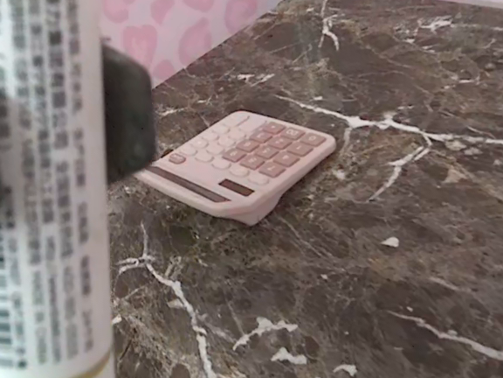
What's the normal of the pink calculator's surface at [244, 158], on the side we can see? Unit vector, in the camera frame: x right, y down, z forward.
[-0.13, -0.82, -0.55]
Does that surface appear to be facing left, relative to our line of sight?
Yes
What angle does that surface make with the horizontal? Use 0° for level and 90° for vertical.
8 degrees
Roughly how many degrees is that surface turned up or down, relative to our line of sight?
59 degrees up
